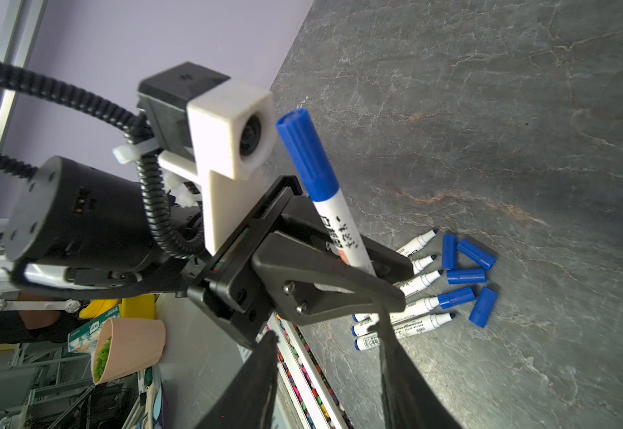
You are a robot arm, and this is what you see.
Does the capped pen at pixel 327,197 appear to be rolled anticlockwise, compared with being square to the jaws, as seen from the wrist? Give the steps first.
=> Ends: lower 365,279; upper 288,113
Axis, upper to lower (right, down, forward): [0.43, 0.77, 0.48]
Fingers: [0.05, -0.48, 0.88]
Result: Yes.
